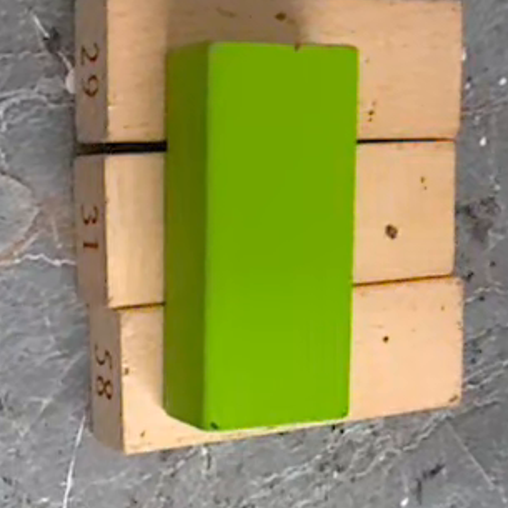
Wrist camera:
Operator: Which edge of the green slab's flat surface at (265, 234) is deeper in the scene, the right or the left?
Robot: the right edge
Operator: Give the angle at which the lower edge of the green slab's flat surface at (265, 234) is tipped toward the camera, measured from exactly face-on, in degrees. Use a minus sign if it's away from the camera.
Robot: -3
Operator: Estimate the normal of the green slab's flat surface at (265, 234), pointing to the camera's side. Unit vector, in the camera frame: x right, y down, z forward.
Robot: (0.52, 0.06, -0.85)
